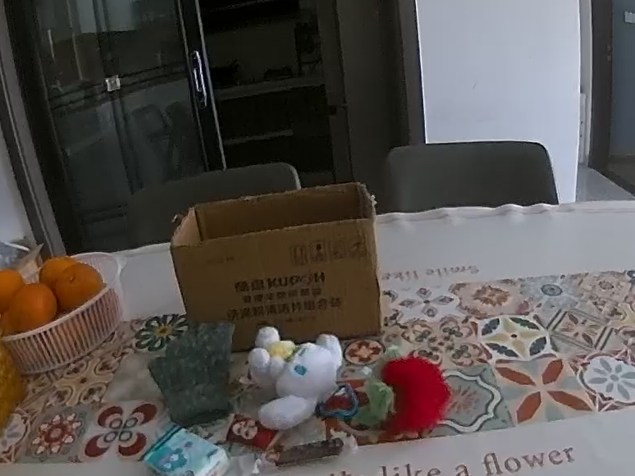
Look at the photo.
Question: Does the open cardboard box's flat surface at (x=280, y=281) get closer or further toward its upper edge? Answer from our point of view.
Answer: closer

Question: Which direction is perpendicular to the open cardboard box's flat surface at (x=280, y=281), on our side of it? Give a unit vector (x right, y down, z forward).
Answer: [0.02, 0.39, -0.92]

